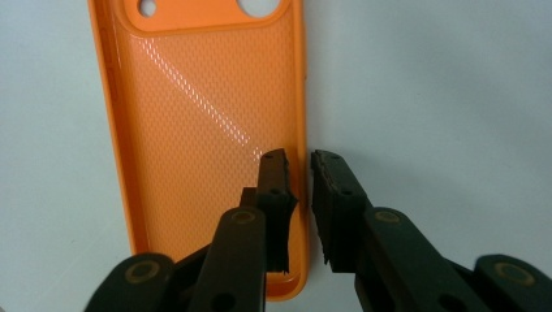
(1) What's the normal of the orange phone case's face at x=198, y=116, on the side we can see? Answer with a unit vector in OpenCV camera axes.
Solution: [-0.12, 0.22, -0.97]
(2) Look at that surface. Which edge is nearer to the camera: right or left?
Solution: Right.
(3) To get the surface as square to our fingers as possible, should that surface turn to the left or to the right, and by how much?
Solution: Turn it right by 7 deg.
